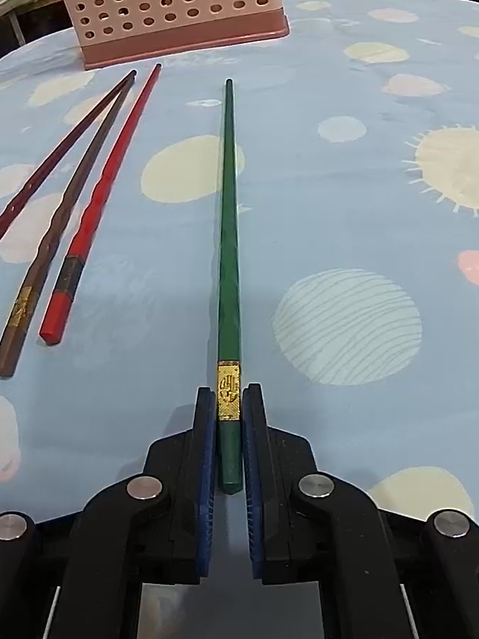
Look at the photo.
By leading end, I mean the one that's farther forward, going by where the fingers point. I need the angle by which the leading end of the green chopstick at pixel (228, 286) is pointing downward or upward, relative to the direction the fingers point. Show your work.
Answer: Ends: upper (229, 79); lower (228, 493)
Axis, lower to upper (right, down, forward): (-0.01, -0.81, 0.58)
Fingers: (-0.02, -0.31, 0.95)
Result: 36° upward.
